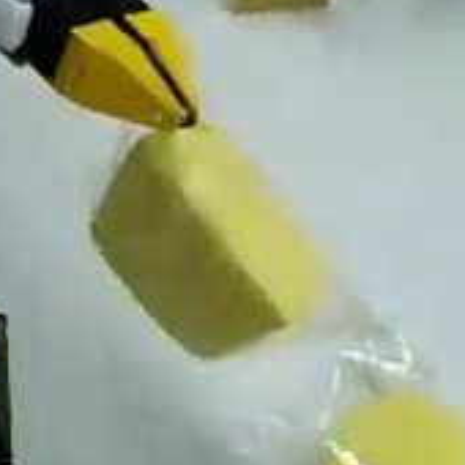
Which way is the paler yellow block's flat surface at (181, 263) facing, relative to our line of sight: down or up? down
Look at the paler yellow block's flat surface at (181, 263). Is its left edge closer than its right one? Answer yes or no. no
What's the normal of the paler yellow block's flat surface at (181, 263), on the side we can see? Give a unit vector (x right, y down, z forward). x=-0.58, y=0.36, z=-0.73
